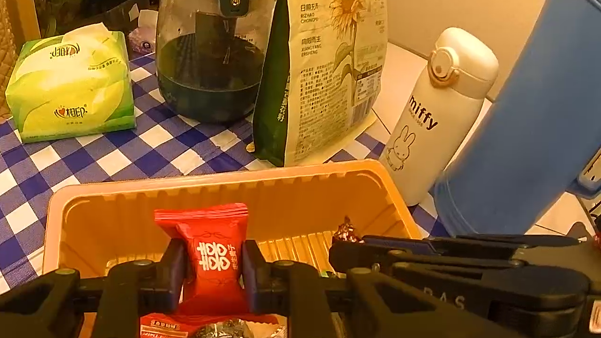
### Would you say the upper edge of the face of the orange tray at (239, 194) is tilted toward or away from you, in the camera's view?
Toward.

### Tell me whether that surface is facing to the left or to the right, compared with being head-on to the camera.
Right.

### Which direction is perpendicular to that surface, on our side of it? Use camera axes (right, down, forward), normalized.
(0.37, 0.55, -0.75)

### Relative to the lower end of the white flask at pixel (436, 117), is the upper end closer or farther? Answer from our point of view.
Closer.

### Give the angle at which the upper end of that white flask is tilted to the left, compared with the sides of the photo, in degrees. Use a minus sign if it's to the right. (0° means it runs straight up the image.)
-28

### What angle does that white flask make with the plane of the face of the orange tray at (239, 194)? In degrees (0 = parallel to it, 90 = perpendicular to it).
15°.

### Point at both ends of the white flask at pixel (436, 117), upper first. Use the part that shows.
(474, 35) and (390, 195)

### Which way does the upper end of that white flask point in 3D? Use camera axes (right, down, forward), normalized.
(0.22, -0.67, -0.71)

